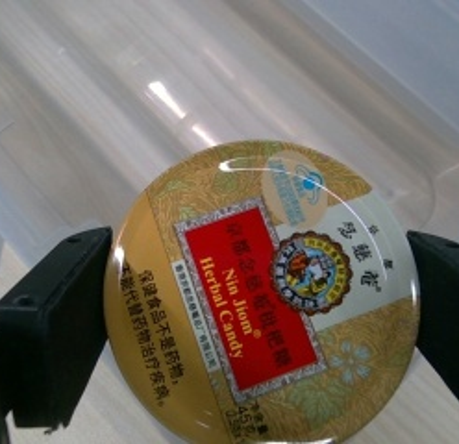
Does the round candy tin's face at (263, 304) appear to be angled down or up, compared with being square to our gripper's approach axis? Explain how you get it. Normal (right, down, forward): [0.05, -0.20, -0.98]
Fingers: [-0.04, -0.31, 0.95]
Result: up
